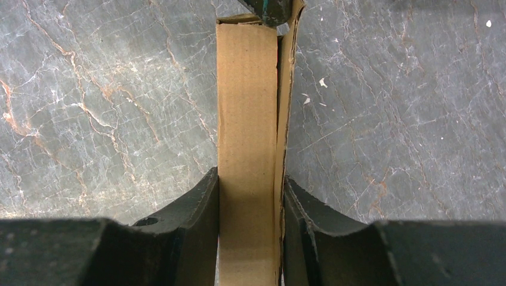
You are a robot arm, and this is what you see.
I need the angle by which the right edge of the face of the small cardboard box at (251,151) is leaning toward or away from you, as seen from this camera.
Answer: 1° away.
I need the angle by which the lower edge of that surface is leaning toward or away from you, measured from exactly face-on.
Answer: 7° away.
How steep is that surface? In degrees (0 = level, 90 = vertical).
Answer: 5°.
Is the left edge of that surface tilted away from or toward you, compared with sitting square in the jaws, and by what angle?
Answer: 1° toward.
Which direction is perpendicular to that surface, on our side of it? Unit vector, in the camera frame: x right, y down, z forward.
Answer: [0.02, 0.09, -1.00]
